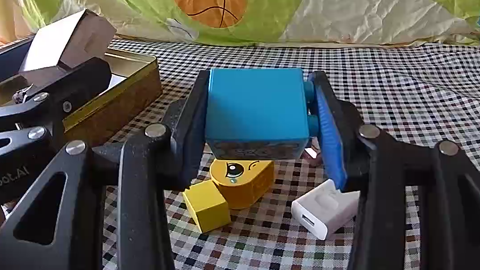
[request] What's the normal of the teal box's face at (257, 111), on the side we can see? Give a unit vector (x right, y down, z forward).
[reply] (-0.07, -0.34, -0.94)
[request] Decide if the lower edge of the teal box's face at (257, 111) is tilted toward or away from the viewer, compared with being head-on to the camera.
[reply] Toward the viewer.
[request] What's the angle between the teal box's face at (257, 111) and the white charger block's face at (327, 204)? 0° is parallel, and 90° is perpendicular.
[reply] 33 deg.
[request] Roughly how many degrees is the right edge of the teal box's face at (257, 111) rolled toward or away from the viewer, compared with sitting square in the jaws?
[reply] Toward the viewer by 1 deg.
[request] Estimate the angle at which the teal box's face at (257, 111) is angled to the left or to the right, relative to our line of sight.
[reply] To the left by 1 deg.
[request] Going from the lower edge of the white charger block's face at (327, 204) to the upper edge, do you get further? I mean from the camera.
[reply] Yes.
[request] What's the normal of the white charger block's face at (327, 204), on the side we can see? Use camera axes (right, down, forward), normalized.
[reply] (-0.04, -0.80, -0.60)
